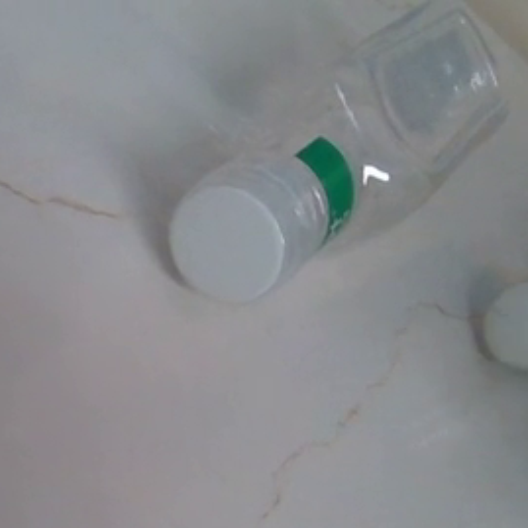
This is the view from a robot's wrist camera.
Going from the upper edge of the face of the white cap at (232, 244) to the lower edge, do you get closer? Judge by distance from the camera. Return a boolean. False
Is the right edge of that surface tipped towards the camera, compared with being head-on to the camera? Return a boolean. True
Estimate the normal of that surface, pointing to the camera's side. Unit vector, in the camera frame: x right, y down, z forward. (-0.36, 0.40, -0.84)
